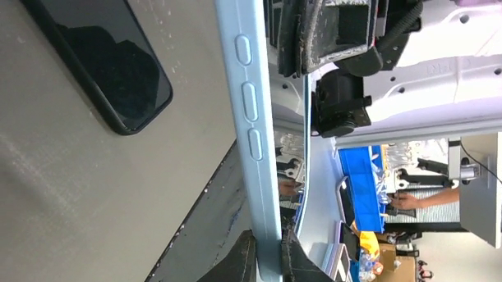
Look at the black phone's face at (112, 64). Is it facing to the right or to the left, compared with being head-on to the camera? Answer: right
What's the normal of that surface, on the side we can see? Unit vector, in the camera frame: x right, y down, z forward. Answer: (0.87, -0.10, -0.47)
